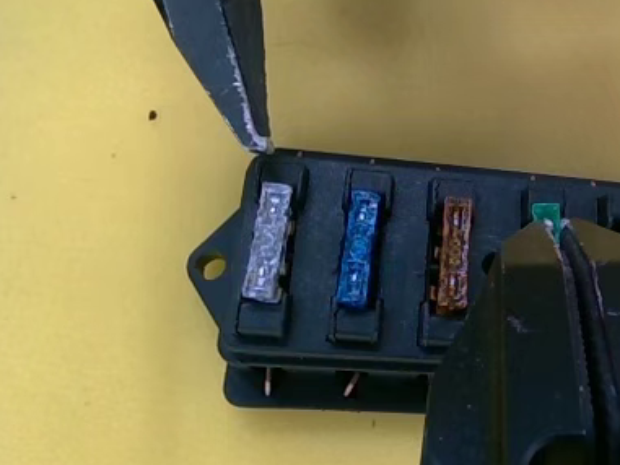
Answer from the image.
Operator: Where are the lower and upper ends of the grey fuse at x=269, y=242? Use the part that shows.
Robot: x=259, y=302 and x=278, y=183
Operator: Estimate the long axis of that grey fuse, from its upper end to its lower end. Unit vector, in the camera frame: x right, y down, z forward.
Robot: [-0.12, 0.96, -0.27]
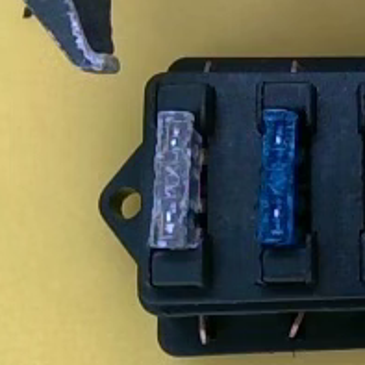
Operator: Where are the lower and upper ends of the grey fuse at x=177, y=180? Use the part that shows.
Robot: x=177, y=249 and x=178, y=111
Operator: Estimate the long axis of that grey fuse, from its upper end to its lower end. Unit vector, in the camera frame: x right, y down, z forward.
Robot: [0.00, 0.99, -0.17]
